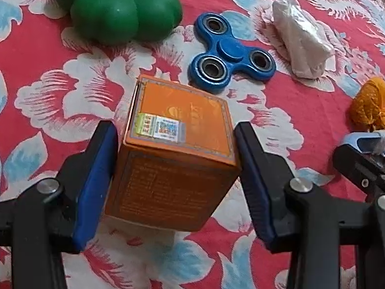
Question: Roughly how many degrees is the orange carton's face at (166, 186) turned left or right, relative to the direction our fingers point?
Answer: 0°.

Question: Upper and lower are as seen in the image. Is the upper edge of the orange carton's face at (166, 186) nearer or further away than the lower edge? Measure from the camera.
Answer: Nearer.

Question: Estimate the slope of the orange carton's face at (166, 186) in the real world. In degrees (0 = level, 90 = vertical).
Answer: 66°.

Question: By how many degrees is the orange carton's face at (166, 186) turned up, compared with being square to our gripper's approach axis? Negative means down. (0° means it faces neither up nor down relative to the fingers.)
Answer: -9

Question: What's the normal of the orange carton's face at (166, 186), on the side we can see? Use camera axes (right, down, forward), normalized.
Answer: (0.05, 0.66, -0.75)

